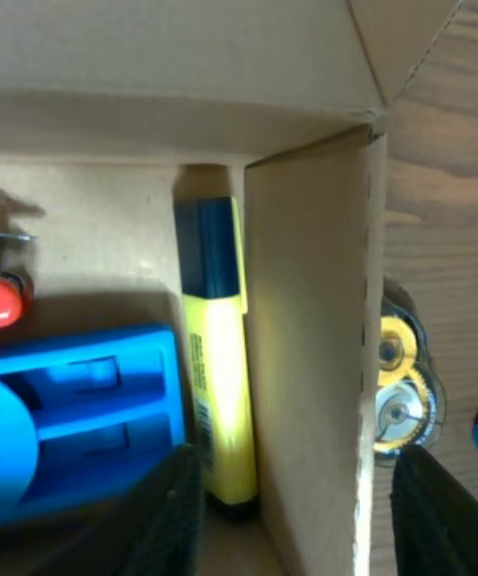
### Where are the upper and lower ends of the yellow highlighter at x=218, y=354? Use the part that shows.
x=207, y=200 and x=230, y=517

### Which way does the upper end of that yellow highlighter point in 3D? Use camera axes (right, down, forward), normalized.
[-0.06, -0.99, -0.14]

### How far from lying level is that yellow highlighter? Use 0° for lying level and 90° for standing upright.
2 deg

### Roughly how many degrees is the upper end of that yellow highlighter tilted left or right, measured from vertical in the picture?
left by 4 deg

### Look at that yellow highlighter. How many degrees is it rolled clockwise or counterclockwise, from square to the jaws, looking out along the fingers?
counterclockwise by 3 deg

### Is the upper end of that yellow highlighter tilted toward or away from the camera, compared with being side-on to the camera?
toward the camera

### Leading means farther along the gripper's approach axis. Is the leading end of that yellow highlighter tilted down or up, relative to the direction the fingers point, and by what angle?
up by 72 deg

